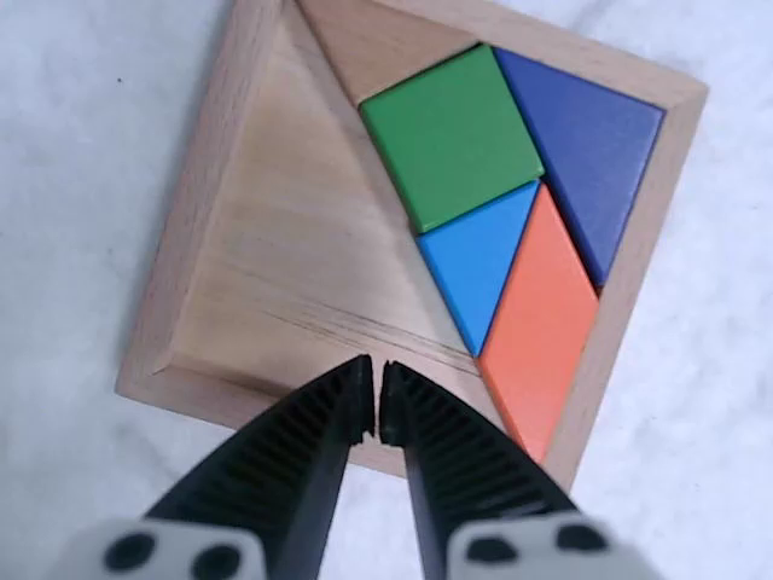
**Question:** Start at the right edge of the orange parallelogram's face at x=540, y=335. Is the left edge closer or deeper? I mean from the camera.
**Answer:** closer

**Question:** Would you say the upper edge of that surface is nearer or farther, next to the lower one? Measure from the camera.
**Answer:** nearer

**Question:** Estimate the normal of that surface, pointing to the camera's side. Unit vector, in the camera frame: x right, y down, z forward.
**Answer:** x=0.08, y=0.08, z=-0.99

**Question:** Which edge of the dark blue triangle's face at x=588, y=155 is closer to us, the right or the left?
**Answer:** left

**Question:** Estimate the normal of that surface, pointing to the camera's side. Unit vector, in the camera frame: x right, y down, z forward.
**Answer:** x=0.07, y=0.05, z=-1.00

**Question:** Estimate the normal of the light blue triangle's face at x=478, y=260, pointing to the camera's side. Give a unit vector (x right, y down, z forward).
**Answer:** x=0.06, y=0.08, z=-1.00

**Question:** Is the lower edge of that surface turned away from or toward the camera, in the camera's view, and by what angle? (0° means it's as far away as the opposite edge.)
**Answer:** away by 1 degree

